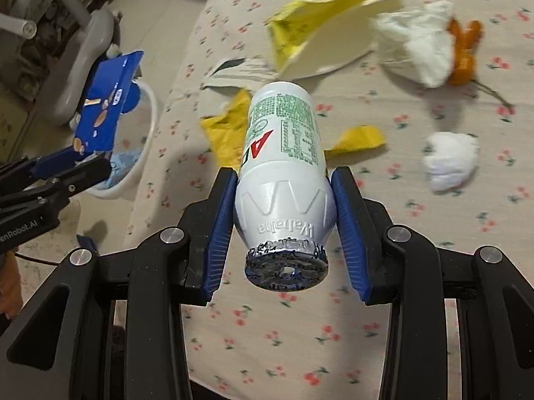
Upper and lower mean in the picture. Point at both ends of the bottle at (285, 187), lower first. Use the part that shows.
(287, 292) and (282, 81)
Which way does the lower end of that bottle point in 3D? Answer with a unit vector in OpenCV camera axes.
x=-0.02, y=0.84, z=-0.54
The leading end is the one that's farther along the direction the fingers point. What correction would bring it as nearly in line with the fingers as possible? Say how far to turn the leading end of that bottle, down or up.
Turn it 23 deg down.
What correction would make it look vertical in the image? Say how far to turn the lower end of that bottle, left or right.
Turn it 1 deg left.
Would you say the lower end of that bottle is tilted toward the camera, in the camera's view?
Yes.
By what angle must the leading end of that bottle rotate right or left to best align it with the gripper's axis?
Turn it 1 deg right.
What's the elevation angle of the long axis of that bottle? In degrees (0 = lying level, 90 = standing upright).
19 deg.
